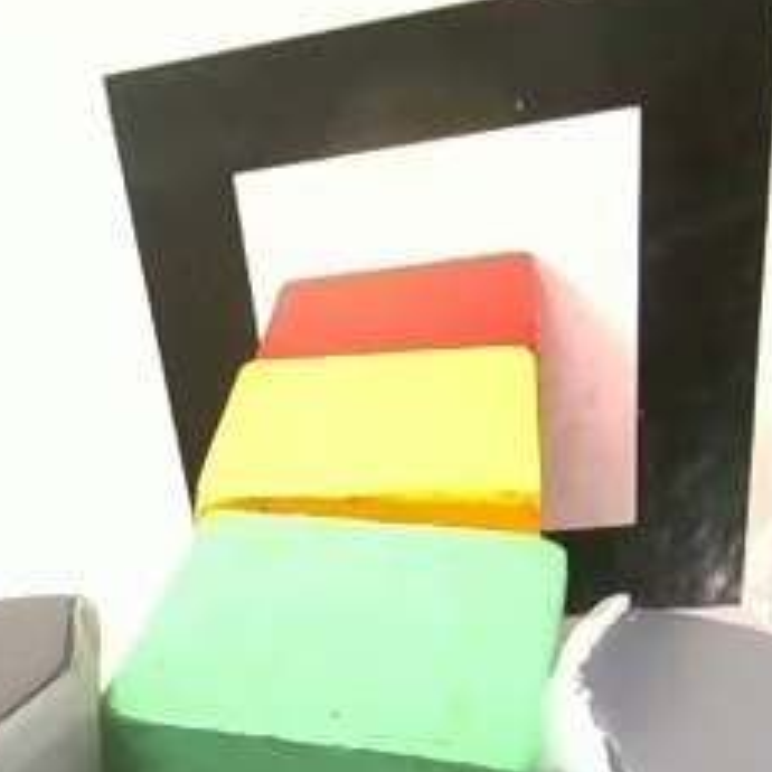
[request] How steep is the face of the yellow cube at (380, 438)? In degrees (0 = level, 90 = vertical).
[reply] 88°
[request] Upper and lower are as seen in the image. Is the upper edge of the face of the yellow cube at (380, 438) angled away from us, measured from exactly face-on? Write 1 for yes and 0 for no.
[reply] 1
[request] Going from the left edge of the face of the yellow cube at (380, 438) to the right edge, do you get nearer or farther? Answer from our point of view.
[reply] nearer
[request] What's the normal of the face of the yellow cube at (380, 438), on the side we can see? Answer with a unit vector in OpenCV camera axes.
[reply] [-0.08, -0.90, -0.43]
